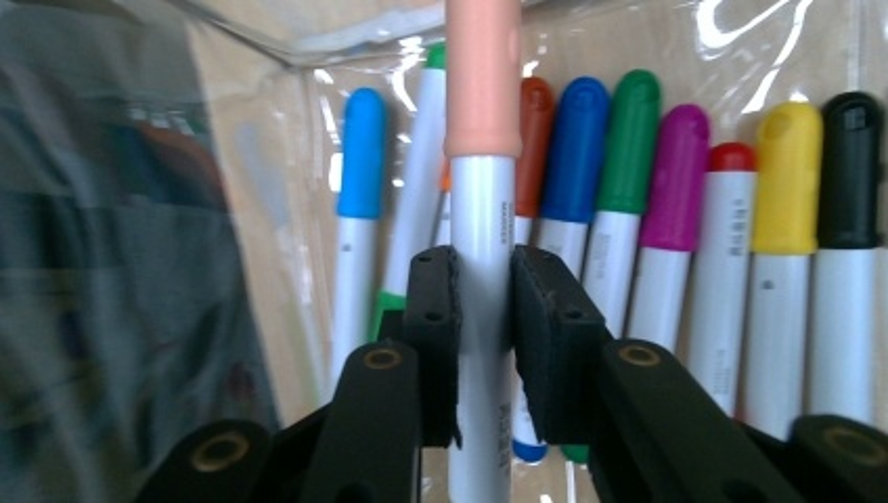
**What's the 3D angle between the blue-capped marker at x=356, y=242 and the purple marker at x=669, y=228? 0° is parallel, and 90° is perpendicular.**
2 degrees

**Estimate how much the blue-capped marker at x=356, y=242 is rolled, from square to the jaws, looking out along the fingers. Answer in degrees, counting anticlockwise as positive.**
-6

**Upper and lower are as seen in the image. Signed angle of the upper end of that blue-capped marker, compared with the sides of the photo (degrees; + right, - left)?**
5

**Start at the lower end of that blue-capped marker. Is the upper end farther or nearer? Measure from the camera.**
nearer

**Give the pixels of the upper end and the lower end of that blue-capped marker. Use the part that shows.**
x=368, y=88 and x=344, y=395

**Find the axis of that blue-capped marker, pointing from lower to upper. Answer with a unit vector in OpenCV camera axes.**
x=0.11, y=-0.98, z=-0.14

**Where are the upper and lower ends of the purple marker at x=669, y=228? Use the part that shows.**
x=689, y=105 and x=649, y=344

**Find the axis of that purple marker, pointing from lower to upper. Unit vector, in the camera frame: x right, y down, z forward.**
x=0.12, y=-0.99, z=-0.10

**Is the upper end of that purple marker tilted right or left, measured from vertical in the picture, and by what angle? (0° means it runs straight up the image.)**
right by 10 degrees

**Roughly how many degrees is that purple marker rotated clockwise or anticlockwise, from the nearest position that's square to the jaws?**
clockwise by 7 degrees

